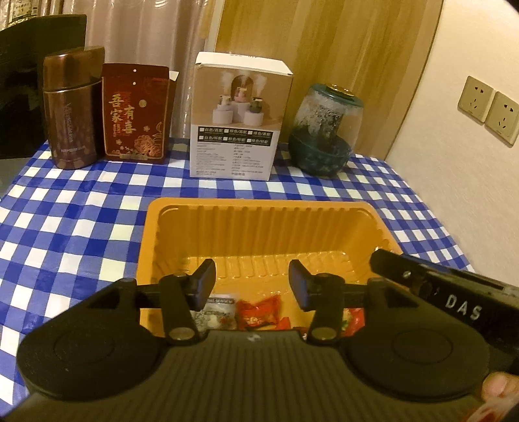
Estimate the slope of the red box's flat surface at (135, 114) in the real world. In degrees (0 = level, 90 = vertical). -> 89°
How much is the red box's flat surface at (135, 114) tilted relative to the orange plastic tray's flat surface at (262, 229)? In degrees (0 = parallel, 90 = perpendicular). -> 15°
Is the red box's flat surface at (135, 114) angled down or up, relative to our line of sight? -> down
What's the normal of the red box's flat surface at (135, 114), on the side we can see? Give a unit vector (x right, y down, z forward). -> x=0.18, y=0.68, z=-0.71
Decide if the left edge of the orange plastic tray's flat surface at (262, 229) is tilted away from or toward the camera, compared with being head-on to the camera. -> toward
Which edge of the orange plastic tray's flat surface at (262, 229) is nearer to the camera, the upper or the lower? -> upper
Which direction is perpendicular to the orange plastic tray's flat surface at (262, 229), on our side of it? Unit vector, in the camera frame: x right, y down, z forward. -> x=0.23, y=0.47, z=-0.85
